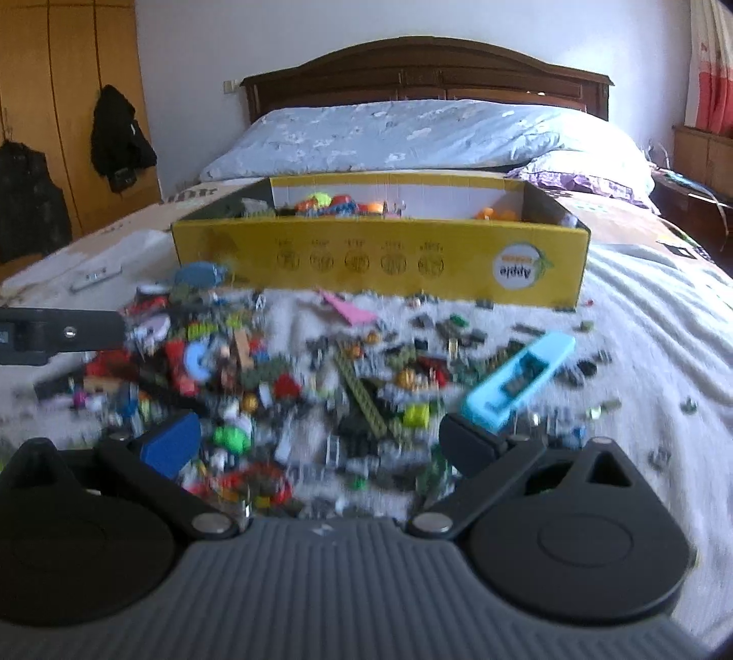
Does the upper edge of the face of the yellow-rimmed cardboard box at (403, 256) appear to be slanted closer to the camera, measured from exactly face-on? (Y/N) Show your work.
Normal (right, down, forward): (-0.19, 0.58, -0.80)
Result: Y

